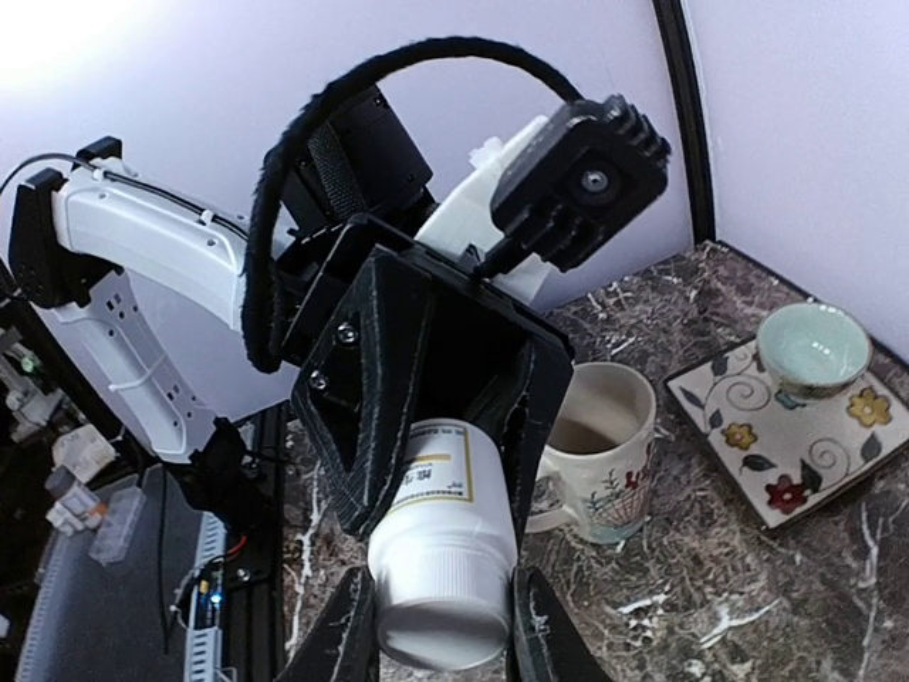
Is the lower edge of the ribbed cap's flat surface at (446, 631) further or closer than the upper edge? further
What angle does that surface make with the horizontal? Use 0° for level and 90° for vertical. 70°
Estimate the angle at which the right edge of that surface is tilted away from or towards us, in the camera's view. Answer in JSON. {"direction": "towards", "degrees": 1}
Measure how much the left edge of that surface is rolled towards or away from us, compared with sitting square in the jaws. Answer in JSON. {"direction": "away", "degrees": 1}
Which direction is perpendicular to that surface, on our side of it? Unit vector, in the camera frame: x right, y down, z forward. x=0.01, y=0.26, z=-0.96
